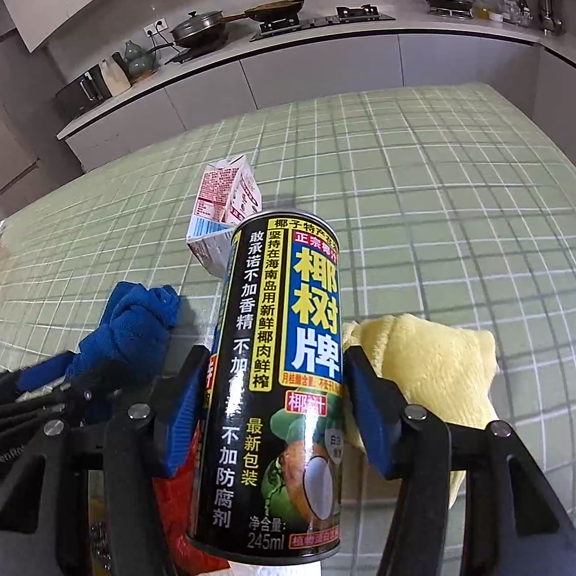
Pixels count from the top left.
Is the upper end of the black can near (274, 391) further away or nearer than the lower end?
Further away
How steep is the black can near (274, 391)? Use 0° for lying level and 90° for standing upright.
2°
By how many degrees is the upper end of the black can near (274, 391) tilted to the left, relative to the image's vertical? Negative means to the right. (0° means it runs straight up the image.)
-7
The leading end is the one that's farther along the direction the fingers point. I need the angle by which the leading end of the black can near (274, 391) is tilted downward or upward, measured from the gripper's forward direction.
43° upward
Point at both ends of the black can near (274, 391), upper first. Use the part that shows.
(293, 211) and (252, 565)
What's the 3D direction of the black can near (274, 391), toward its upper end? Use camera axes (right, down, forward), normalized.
[0.09, -0.86, 0.50]
